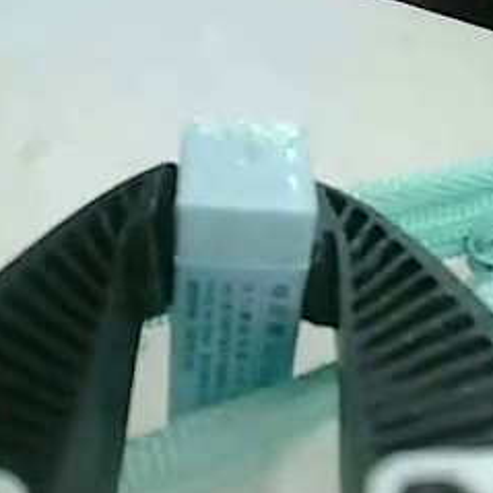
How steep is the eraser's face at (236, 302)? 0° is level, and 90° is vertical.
79 degrees
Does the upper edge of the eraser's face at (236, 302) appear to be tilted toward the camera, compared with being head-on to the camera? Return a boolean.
true
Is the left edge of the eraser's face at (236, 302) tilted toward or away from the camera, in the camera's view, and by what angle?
4 degrees away from the camera
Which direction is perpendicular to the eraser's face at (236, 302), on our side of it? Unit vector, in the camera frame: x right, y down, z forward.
(-0.05, 0.63, -0.78)
